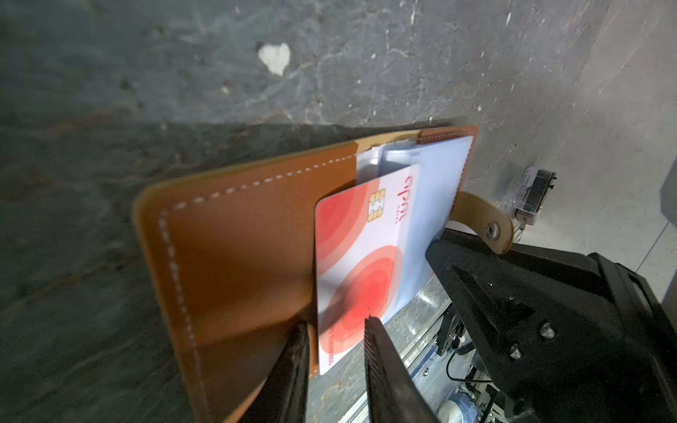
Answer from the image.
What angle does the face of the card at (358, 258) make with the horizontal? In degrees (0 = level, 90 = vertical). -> 2 degrees
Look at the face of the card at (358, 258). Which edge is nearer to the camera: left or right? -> Left
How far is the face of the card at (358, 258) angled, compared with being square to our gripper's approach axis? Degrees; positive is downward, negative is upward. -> 1
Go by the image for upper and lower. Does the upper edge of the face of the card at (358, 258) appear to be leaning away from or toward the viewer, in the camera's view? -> Toward
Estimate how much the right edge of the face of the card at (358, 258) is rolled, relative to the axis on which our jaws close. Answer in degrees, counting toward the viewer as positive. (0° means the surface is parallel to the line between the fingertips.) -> -39
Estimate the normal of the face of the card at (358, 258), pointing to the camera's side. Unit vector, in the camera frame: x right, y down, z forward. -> x=0.64, y=0.38, z=-0.67
